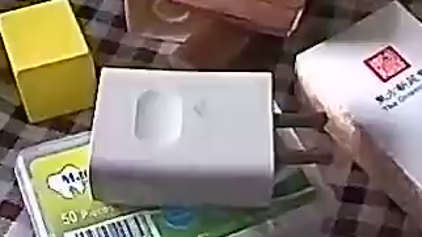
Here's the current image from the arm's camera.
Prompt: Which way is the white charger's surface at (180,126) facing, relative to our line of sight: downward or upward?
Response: Up.

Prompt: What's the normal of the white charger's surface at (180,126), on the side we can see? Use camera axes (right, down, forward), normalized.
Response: [0.01, -0.52, -0.86]

